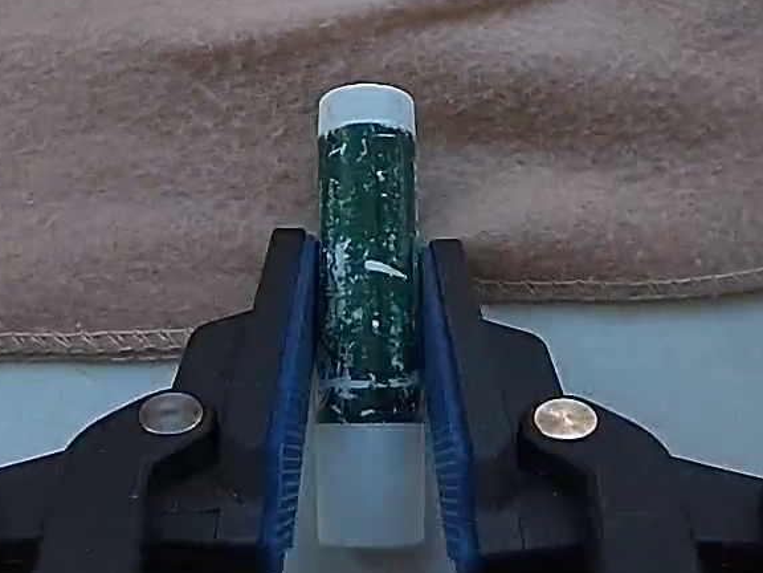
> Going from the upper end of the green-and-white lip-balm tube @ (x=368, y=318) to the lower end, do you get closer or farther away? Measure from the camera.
closer
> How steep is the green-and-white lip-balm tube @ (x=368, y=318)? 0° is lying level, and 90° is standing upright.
4 degrees
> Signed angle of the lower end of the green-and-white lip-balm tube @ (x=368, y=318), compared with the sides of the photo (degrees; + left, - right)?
-1
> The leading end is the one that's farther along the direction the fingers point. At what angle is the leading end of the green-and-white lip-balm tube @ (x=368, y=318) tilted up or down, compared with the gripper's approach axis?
45 degrees up
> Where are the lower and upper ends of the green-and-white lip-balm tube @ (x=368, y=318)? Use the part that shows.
(x=372, y=549) and (x=363, y=84)
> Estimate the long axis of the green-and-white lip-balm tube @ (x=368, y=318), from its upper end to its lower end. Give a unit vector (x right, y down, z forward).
(0.02, 0.98, -0.21)
